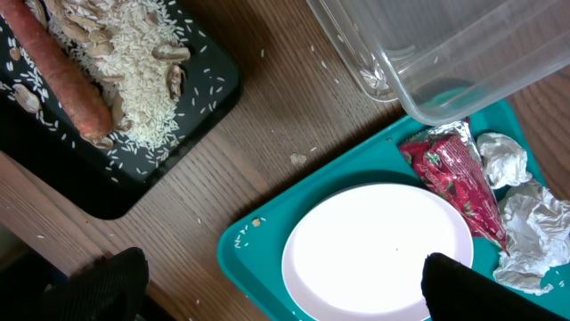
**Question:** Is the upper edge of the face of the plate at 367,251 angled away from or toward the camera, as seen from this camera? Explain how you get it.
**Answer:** Normal (right, down, forward): x=-0.03, y=0.39, z=-0.92
Result: Toward

